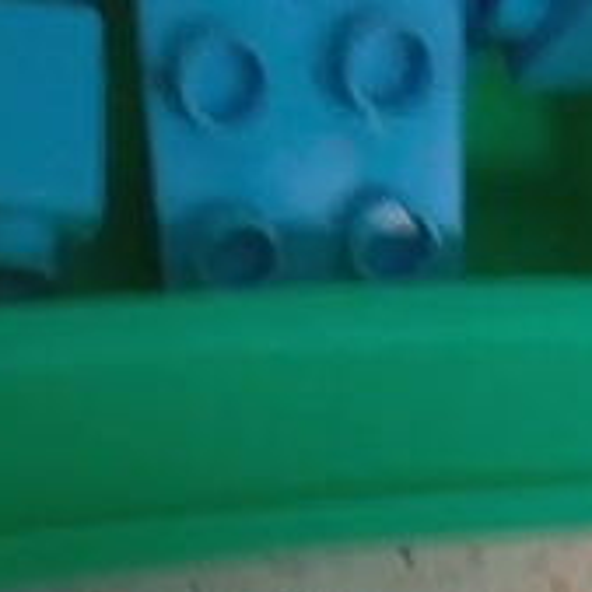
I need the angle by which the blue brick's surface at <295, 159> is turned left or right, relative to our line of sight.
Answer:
right by 7°
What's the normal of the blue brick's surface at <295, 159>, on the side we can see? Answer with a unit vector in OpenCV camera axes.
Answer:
[0.13, 0.10, -0.99]
